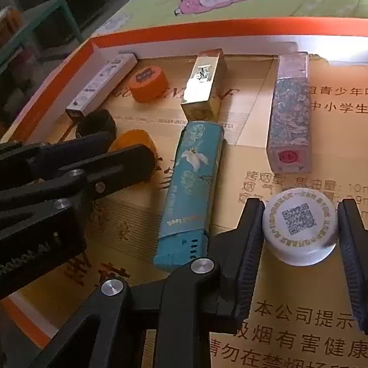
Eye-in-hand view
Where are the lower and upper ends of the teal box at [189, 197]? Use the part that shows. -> [178, 274] and [205, 120]
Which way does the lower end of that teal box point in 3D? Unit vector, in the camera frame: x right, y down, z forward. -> (-0.19, 0.86, -0.48)
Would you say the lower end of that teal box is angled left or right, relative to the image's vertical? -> left
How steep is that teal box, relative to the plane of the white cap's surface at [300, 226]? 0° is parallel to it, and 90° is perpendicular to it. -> 5°
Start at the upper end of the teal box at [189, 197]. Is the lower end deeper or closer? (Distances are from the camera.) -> closer
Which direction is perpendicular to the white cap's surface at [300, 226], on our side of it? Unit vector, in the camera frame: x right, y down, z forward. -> (-0.43, -0.44, -0.79)
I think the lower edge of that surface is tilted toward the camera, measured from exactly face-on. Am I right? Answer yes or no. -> yes
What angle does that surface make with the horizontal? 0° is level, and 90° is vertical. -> 6°
